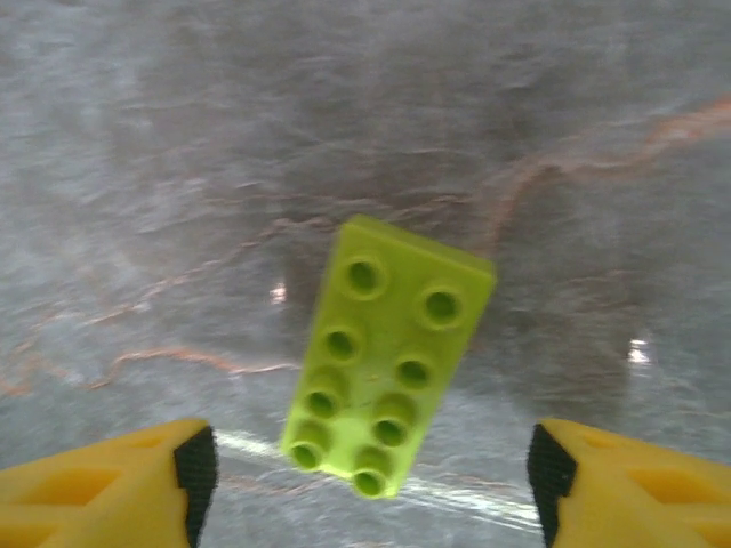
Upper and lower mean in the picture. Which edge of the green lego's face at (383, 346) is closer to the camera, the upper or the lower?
Upper

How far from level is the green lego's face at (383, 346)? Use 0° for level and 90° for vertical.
1°

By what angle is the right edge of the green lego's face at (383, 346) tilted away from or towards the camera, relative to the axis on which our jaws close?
Towards by 13°

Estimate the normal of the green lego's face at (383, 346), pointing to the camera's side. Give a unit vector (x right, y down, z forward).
x=-0.23, y=0.33, z=-0.91

